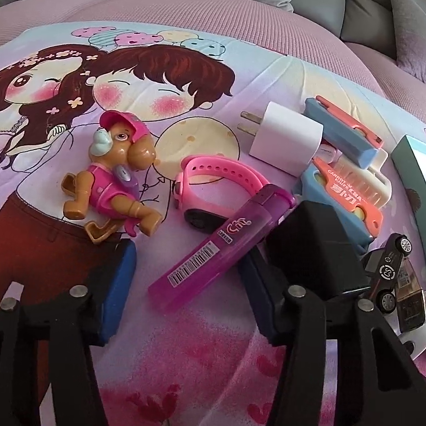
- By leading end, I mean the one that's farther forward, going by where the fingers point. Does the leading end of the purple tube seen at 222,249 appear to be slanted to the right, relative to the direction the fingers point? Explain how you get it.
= Ends: right 285,188; left 154,305
Axis, left to right (right, down, forward): [0.74, -0.66, 0.13]
Fingers: [-0.12, -0.38, 0.92]
Result: Yes.
